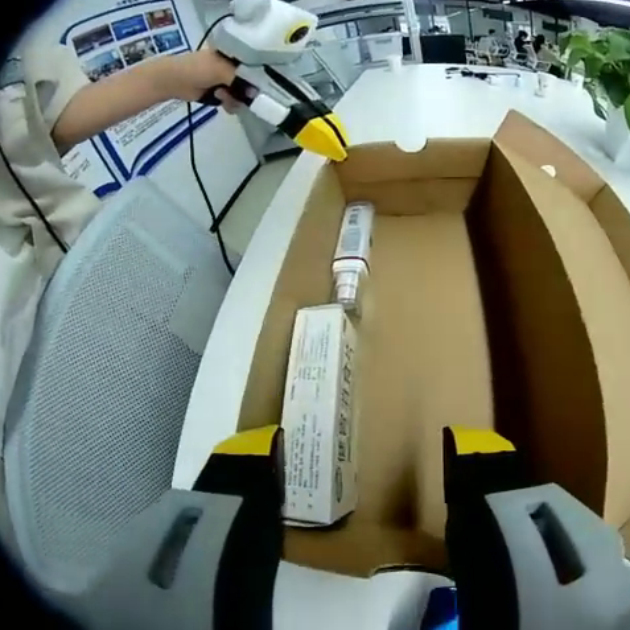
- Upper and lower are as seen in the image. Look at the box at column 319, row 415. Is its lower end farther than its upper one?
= No
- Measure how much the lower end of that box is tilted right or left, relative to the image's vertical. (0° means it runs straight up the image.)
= 0°
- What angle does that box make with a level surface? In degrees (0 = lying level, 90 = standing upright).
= 4°
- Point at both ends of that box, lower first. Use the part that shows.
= column 321, row 525 and column 323, row 304
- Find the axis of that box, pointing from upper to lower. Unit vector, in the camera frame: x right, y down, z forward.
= x=-0.05, y=0.87, z=-0.48
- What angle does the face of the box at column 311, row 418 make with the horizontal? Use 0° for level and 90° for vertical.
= 4°
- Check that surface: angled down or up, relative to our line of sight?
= Up
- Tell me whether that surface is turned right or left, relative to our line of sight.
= Left
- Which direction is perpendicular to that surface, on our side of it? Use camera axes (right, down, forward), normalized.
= x=-0.26, y=-0.53, z=-0.81
